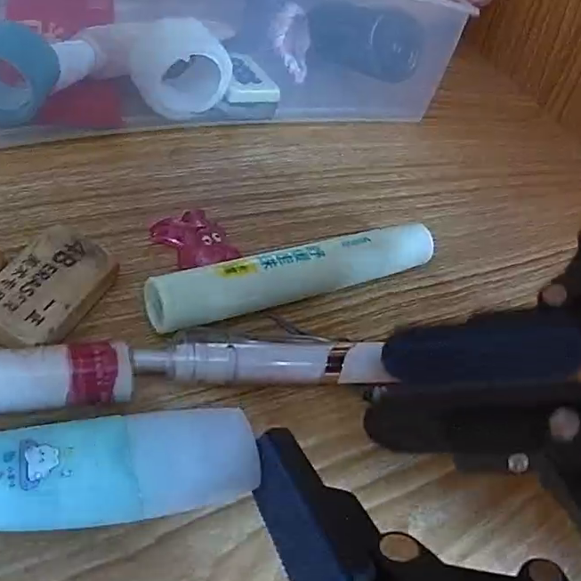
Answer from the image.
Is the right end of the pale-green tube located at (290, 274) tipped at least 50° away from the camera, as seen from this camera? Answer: no
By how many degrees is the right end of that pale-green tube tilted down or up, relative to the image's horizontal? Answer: up by 15°
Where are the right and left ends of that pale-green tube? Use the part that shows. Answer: (432, 236) and (146, 311)
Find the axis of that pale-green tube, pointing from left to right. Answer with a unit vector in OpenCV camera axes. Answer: x=0.81, y=-0.22, z=0.55
